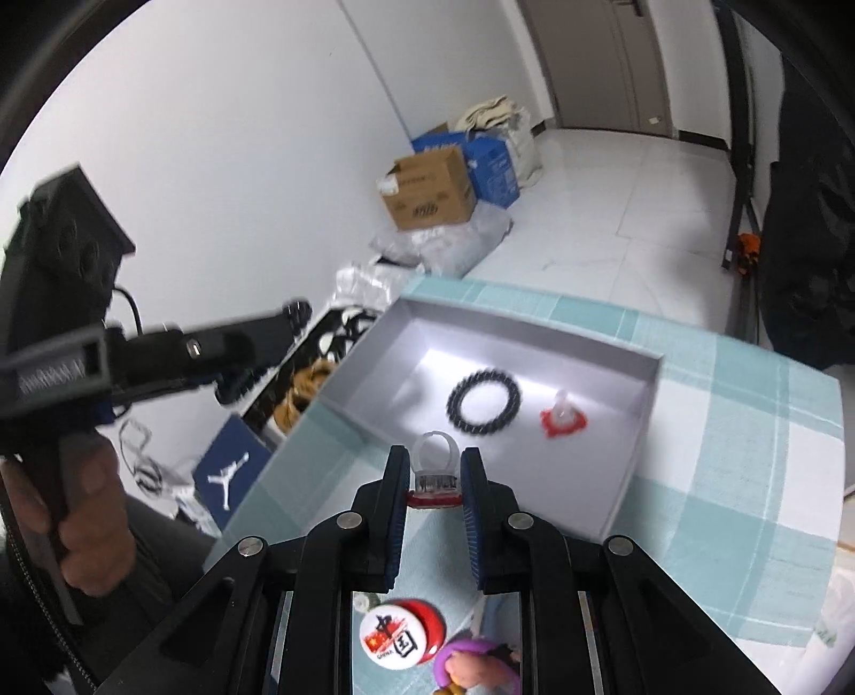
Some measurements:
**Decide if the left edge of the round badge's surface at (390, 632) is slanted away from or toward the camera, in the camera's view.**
away from the camera

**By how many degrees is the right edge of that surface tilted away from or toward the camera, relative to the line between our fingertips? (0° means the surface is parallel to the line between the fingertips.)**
22° toward the camera

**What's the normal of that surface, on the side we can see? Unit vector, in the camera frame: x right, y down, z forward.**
(-0.39, -0.63, -0.67)

